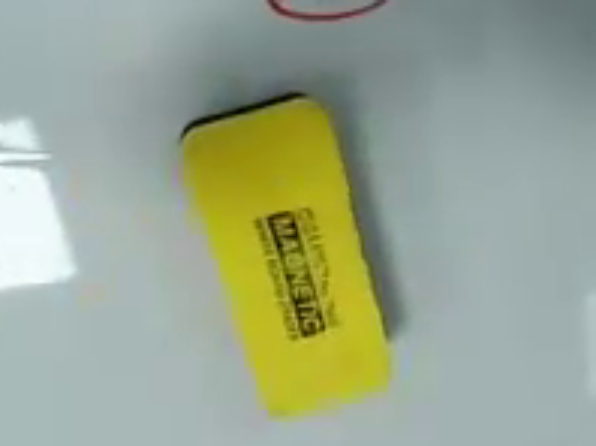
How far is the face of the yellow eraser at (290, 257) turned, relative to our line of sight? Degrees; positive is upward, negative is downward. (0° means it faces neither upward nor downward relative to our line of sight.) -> -19
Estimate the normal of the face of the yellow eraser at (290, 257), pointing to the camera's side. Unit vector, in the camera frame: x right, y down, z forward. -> x=0.12, y=0.28, z=-0.95
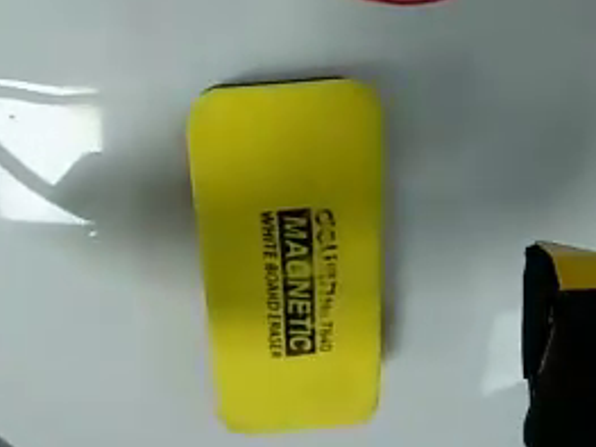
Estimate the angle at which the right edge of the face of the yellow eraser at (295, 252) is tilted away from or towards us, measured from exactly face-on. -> Away by 5°
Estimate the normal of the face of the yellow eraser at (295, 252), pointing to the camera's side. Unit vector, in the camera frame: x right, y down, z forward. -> x=0.08, y=0.29, z=-0.95
